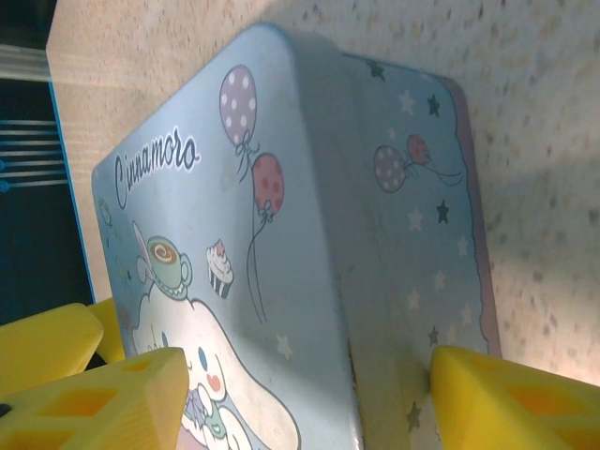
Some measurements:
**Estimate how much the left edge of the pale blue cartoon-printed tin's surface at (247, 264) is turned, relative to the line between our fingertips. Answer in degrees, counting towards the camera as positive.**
-47

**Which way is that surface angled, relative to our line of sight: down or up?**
Down.

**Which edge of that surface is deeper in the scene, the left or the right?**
Left.

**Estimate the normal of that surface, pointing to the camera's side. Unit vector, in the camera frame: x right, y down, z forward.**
x=-0.74, y=0.15, z=-0.65

